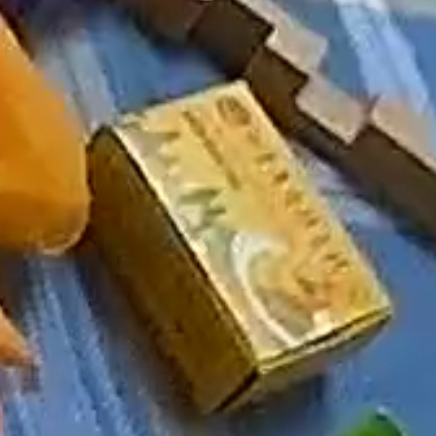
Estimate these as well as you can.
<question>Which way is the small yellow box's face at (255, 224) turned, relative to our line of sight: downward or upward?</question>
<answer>Up</answer>
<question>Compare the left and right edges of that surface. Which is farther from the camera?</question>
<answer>Right</answer>
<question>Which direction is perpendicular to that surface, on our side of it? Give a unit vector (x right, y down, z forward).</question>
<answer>(0.43, -0.54, -0.72)</answer>
